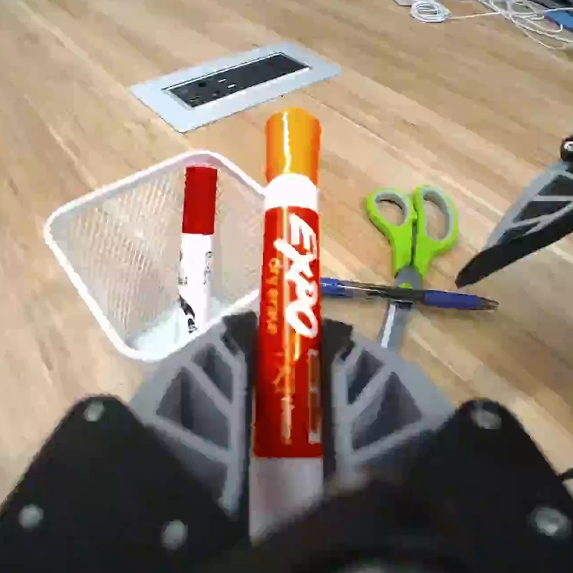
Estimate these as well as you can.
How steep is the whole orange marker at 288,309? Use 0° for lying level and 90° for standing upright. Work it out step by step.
Ends: upper 291,108; lower 286,535
Axis, lower to upper (right, down, forward): x=0.01, y=-0.96, z=0.27
Up: x=0.06, y=-0.59, z=-0.80
Result: 21°
